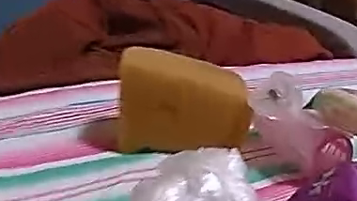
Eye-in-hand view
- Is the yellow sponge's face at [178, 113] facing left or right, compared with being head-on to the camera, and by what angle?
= 0 degrees
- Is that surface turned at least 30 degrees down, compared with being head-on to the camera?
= no
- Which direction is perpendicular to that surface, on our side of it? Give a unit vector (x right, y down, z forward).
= [0.00, 0.24, -0.97]
